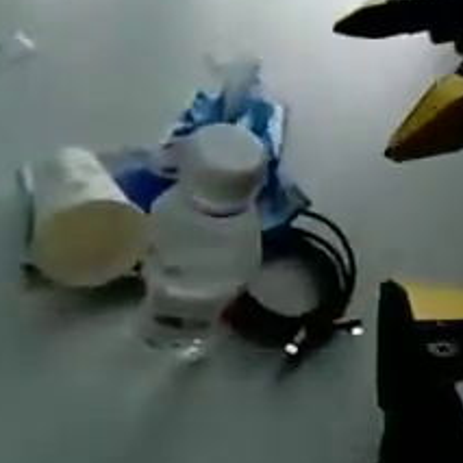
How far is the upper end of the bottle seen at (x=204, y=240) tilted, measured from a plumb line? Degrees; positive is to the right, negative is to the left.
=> 2
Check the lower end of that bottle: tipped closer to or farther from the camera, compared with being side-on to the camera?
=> Farther
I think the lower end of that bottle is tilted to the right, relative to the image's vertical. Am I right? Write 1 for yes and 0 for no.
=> 0
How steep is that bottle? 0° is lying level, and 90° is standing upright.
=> 77 degrees
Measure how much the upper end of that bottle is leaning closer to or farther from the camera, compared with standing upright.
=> Farther by 13 degrees
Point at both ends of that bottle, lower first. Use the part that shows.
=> (x=173, y=355) and (x=231, y=124)
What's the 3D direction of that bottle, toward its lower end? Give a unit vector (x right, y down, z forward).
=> [-0.21, 0.76, 0.62]
